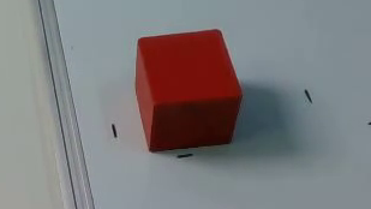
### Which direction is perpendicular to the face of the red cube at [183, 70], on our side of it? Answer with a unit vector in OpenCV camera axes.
x=0.06, y=-0.61, z=-0.79

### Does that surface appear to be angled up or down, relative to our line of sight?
Up.

